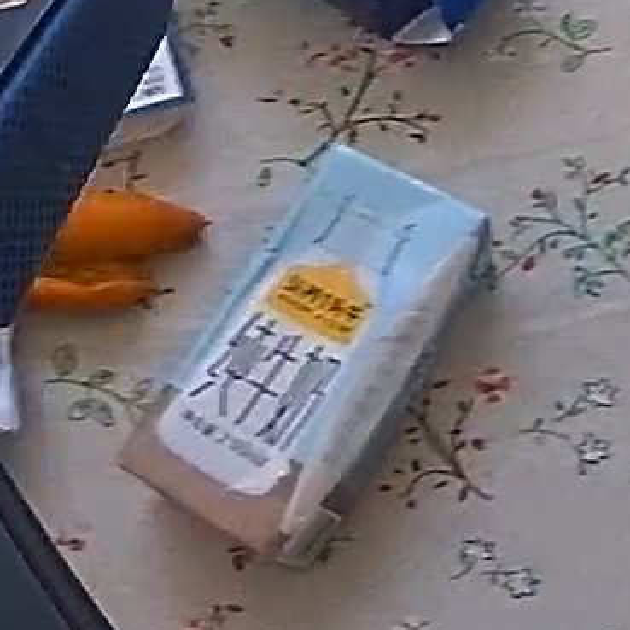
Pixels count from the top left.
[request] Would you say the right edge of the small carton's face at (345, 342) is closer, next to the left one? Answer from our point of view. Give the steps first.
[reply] Normal (right, down, forward): [-0.21, -0.32, -0.92]
Result: Yes.
